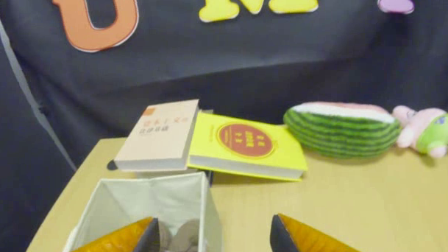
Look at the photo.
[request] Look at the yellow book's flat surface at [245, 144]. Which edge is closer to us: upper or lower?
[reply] The lower edge
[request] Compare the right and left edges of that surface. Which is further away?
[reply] The right edge
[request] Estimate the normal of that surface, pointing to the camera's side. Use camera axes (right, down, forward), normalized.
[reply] x=0.22, y=-0.82, z=-0.52
